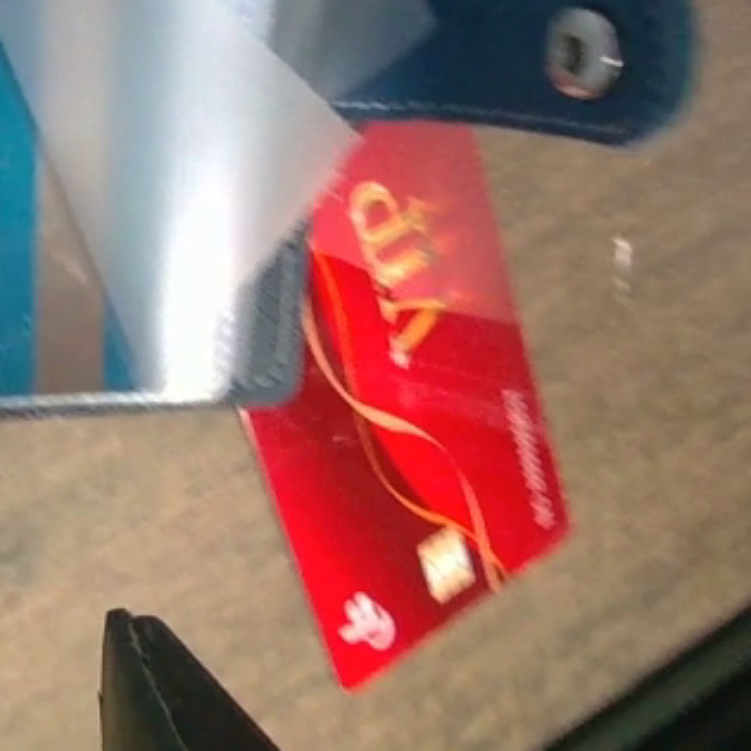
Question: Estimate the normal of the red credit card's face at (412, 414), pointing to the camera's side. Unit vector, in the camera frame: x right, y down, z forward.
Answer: (0.66, 0.18, -0.73)

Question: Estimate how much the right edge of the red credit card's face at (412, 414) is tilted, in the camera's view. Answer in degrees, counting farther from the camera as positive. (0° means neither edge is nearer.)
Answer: 44

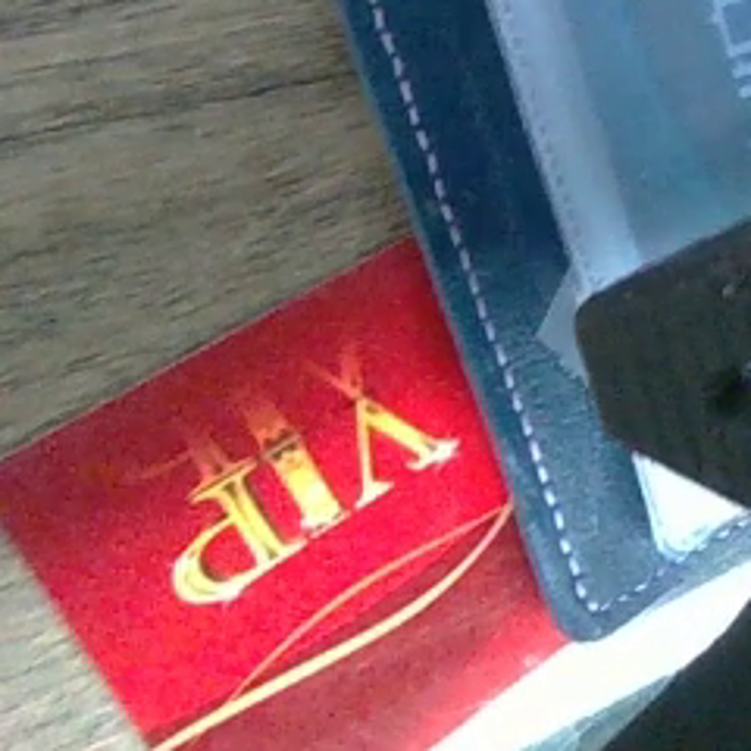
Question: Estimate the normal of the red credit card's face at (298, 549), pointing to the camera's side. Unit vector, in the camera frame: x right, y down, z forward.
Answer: (0.07, 0.14, -0.99)

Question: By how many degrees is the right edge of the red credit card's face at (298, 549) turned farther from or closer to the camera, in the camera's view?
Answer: Farther by 2°.

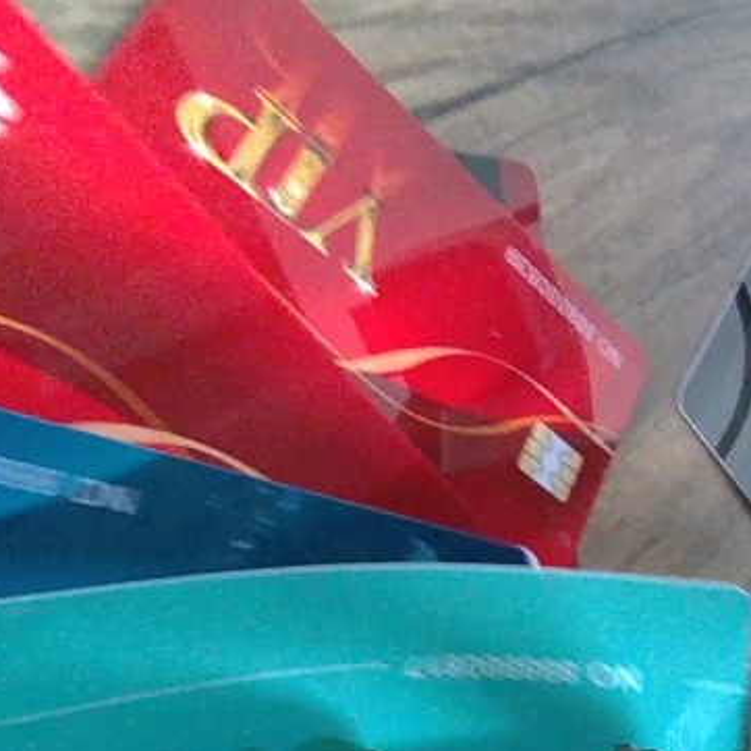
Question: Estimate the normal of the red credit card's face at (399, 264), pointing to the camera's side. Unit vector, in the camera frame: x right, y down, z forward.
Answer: (0.52, -0.16, -0.84)

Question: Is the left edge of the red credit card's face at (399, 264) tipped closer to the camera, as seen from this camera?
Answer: Yep.

